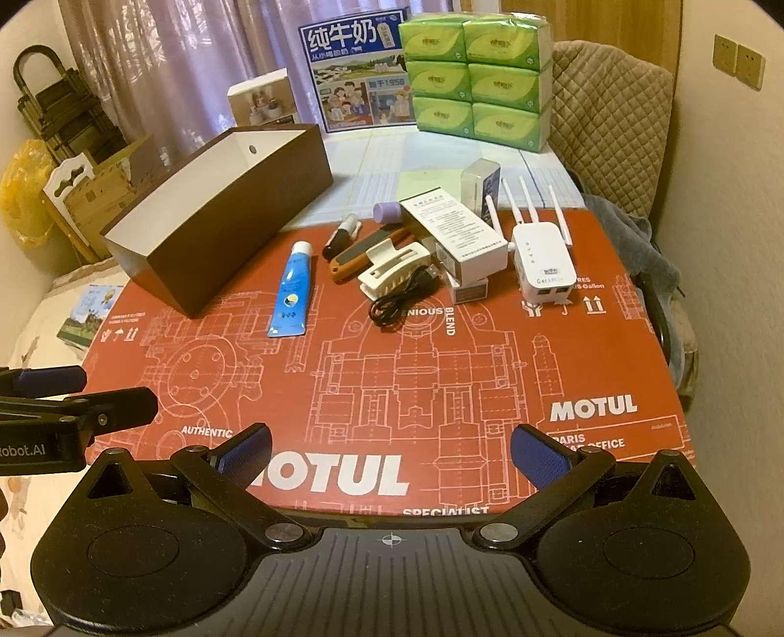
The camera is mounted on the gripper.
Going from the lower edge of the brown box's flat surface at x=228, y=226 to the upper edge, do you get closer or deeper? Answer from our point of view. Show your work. Normal (right, down, forward): (0.85, 0.33, -0.41)
Result: Closer
